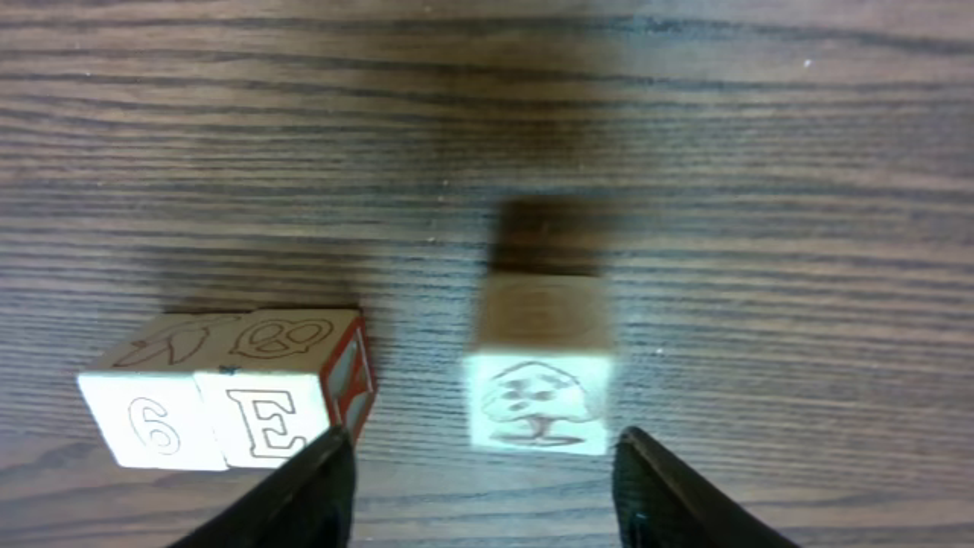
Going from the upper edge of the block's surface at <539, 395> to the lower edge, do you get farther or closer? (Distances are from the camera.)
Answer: farther
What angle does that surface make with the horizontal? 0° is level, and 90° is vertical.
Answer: 4°
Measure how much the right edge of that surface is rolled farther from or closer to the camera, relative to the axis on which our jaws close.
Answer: closer by 4°
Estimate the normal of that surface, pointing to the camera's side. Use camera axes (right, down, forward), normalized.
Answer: (-0.08, 0.36, -0.93)
